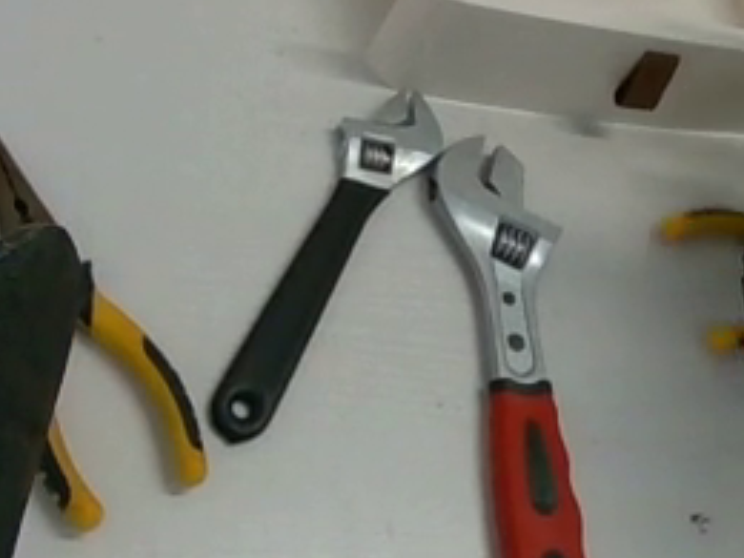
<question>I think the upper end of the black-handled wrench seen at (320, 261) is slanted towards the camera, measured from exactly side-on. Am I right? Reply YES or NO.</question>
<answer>NO</answer>
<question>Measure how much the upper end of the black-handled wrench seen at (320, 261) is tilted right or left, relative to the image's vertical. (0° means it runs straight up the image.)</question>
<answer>29 degrees right</answer>
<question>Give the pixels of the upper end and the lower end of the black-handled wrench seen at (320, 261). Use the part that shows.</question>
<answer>(413, 92) and (222, 438)</answer>
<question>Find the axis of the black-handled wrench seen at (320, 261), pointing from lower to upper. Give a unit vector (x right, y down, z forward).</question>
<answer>[0.39, -0.77, 0.51]</answer>
